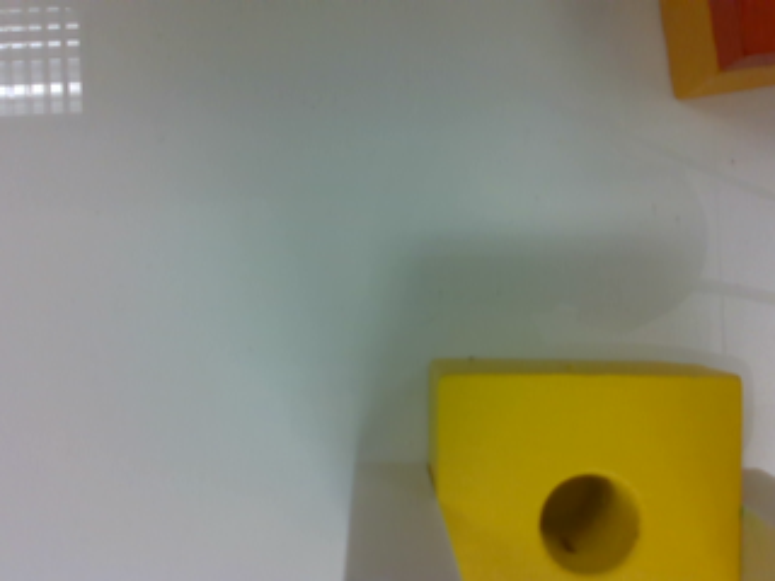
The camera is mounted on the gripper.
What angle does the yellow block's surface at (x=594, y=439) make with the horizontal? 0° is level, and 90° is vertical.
1 degree
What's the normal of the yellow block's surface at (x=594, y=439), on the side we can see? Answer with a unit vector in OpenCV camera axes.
(0.00, 0.03, -1.00)
